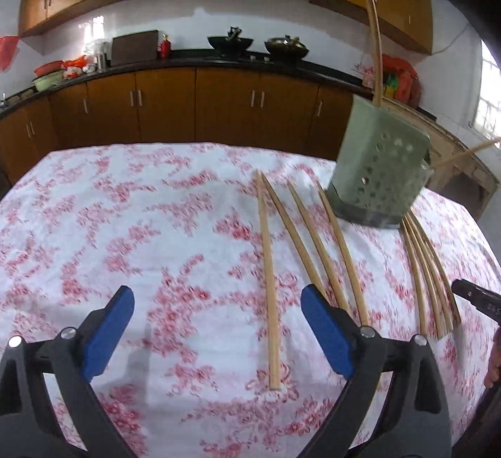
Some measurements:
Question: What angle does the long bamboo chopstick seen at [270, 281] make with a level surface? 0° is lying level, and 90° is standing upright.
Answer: 0 degrees

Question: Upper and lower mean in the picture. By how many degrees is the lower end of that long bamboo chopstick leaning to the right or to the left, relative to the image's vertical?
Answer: To the right by 5 degrees

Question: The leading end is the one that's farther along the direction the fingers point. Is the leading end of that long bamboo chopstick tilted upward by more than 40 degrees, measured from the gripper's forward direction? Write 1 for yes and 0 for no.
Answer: 0

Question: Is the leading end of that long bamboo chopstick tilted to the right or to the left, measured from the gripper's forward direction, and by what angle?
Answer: To the right by 5 degrees

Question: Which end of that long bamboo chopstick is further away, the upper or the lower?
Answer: The upper end

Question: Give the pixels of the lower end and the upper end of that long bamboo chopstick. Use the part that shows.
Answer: [274, 390] and [256, 171]

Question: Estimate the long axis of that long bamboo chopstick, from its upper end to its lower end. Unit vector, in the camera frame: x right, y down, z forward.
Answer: (0.04, 0.71, -0.70)

